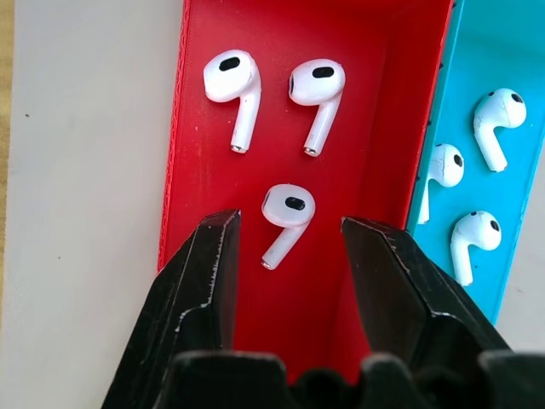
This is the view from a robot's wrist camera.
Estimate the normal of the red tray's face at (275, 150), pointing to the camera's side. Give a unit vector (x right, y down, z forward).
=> x=0.16, y=0.17, z=-0.97
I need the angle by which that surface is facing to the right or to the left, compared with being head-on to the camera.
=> 10° to the right
